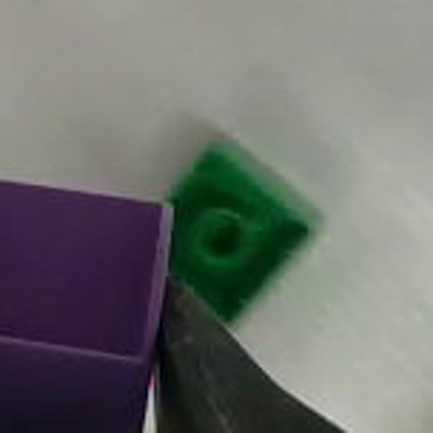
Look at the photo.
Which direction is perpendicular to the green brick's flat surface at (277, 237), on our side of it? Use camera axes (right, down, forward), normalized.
[-0.17, 0.17, -0.97]
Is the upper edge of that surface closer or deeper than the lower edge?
closer
